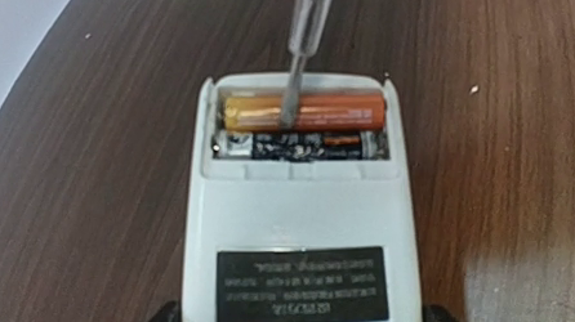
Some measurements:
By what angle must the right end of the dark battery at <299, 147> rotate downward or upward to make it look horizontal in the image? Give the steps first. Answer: Ends: right <384, 146>; left <214, 146>
Result: 0°.
